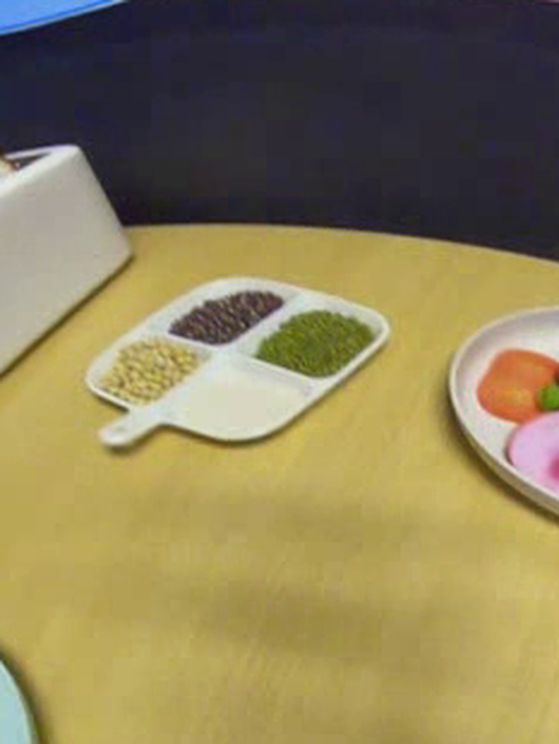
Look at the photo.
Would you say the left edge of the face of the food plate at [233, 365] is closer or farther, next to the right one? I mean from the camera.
Farther
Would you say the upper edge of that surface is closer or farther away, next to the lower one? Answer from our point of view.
Farther away
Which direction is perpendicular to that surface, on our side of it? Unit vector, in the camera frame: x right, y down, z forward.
x=-0.18, y=-0.73, z=-0.66
